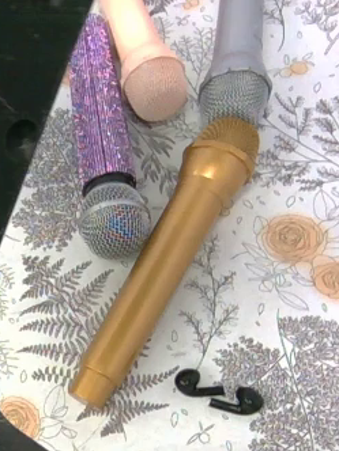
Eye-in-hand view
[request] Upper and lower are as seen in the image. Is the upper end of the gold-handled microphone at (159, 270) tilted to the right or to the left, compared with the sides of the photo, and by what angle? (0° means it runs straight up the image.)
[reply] To the right by 29°.
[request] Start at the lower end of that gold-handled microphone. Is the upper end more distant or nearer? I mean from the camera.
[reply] More distant.
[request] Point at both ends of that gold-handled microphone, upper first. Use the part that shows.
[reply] (243, 121) and (84, 402)
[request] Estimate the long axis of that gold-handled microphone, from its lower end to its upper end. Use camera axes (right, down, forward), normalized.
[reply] [0.41, -0.80, 0.43]
